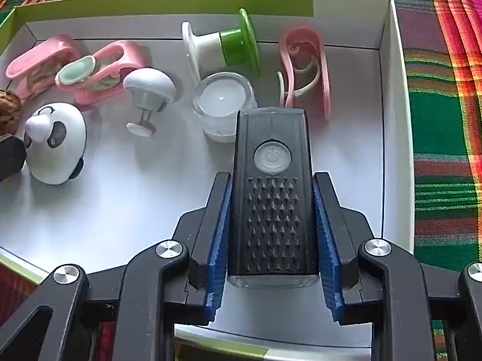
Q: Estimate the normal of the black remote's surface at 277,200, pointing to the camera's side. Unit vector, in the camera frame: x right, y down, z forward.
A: x=-0.14, y=-0.40, z=-0.91
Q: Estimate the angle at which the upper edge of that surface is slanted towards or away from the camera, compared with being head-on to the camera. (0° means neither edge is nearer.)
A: Away from the camera by 20°.
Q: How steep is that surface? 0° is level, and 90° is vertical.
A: 2°.
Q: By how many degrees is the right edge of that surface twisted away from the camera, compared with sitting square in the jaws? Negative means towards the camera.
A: -4
